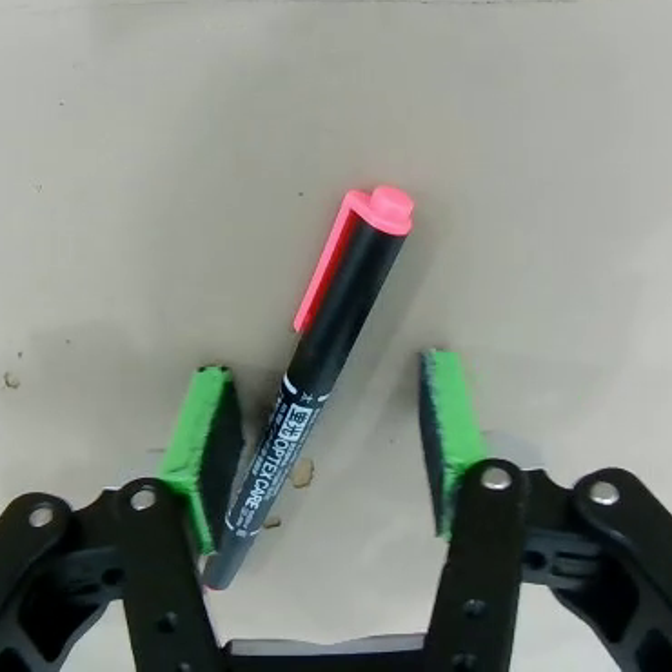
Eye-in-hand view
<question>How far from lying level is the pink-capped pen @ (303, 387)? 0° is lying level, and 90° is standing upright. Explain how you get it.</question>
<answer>Ends: upper (389, 185); lower (214, 588)
Axis, lower to upper (right, down, forward): [0.34, -0.77, -0.54]
Up: [0.09, 0.60, -0.80]
Result: 0°.</answer>
